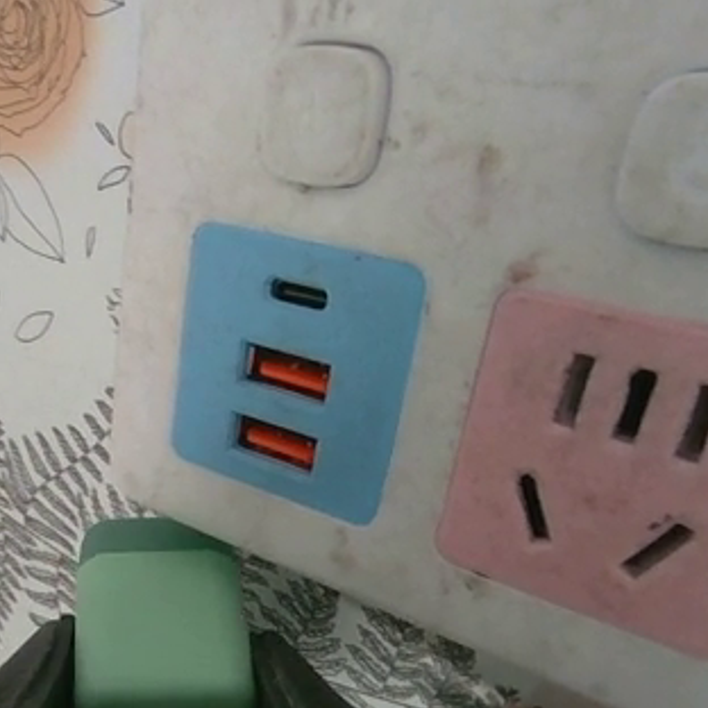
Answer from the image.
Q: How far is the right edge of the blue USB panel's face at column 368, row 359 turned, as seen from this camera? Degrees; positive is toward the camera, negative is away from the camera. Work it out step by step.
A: Normal (right, down, forward): [-0.46, 0.13, -0.88]
Result: 27
